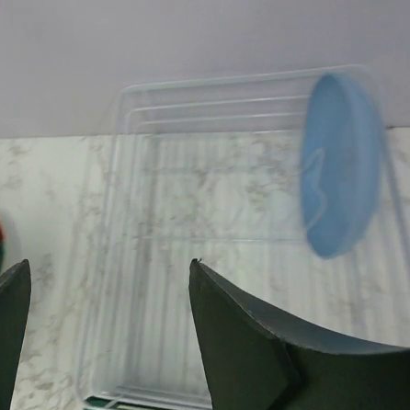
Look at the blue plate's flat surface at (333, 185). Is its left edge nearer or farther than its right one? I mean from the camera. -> Farther.
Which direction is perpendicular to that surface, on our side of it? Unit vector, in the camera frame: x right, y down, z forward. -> [-1.00, -0.03, 0.00]
